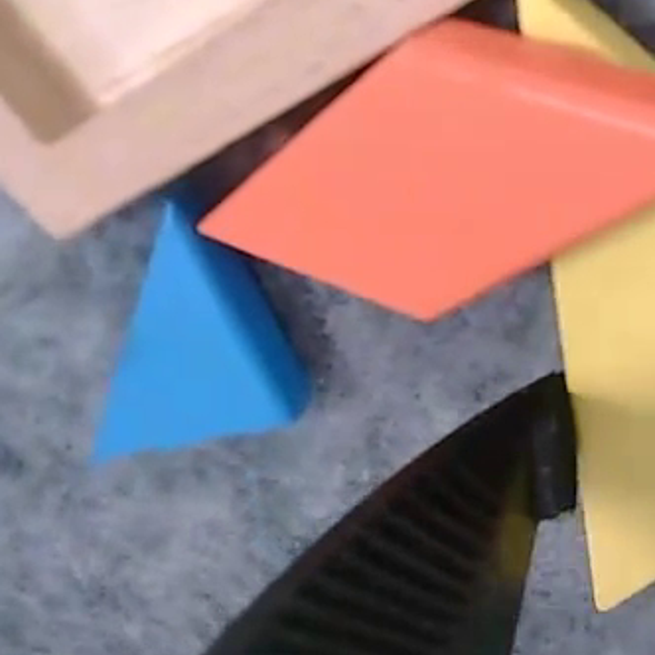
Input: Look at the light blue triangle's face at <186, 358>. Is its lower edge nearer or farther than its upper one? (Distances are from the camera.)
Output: Farther
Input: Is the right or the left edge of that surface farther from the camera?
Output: Left
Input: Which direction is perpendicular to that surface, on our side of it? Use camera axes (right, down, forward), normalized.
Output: x=-0.41, y=0.46, z=-0.79
